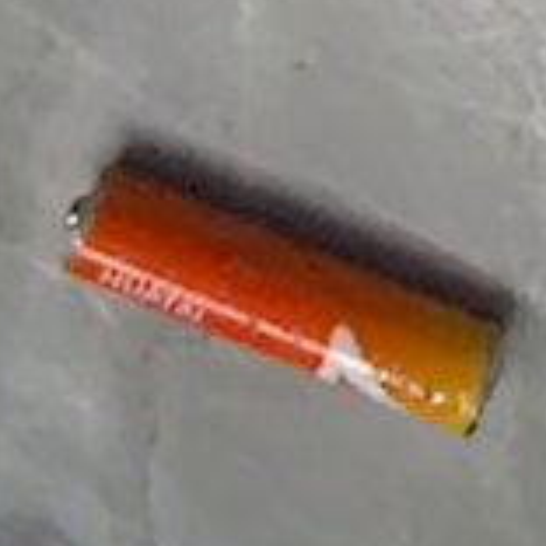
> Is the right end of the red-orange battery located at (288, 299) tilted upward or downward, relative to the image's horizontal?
down
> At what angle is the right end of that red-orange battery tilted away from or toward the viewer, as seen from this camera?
1 degree away
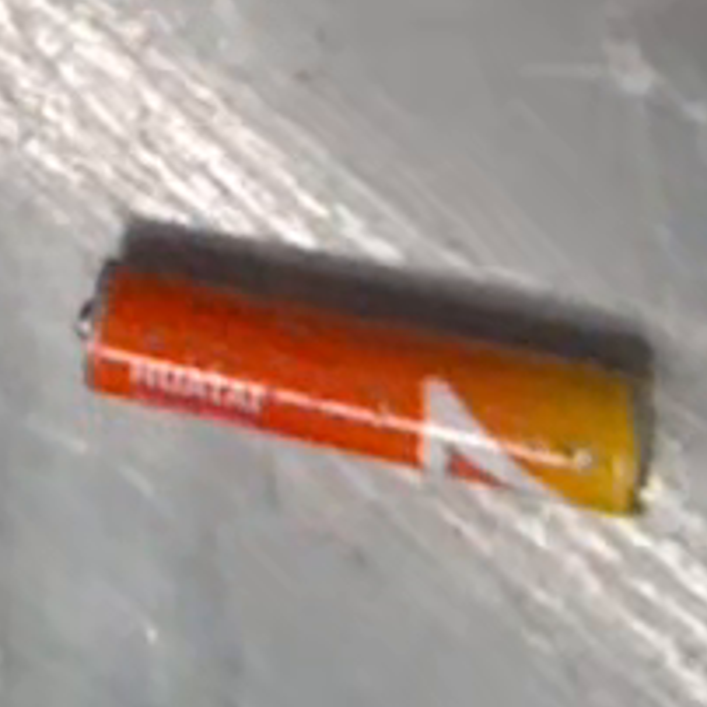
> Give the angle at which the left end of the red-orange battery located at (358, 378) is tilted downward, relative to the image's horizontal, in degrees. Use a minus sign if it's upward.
-13
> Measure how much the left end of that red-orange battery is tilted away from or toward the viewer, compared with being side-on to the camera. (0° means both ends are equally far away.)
4 degrees away
